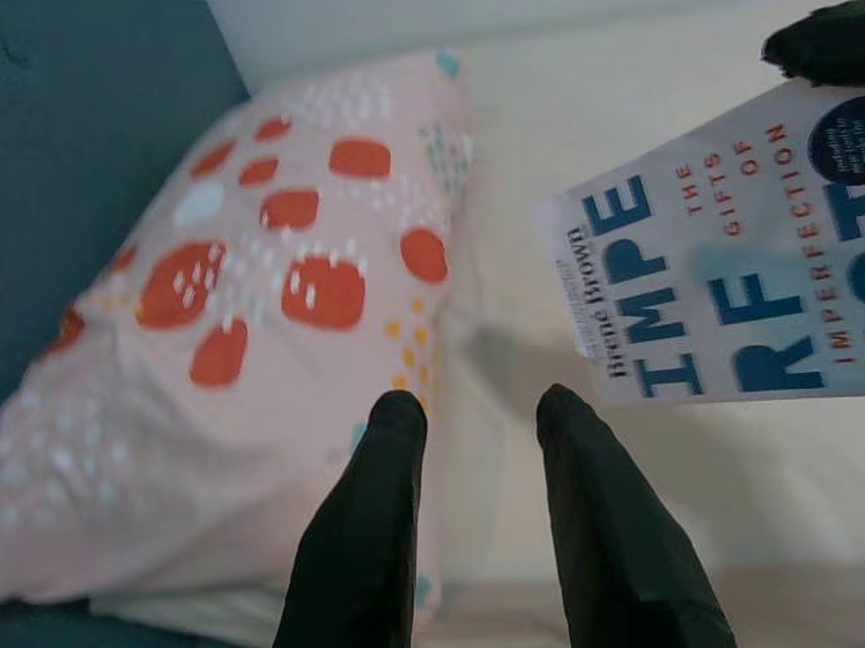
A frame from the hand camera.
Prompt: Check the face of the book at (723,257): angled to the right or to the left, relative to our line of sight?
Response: Left

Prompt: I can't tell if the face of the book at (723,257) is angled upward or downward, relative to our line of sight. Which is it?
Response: Down

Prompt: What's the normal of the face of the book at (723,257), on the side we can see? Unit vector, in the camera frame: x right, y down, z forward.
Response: (-0.79, 0.29, -0.53)

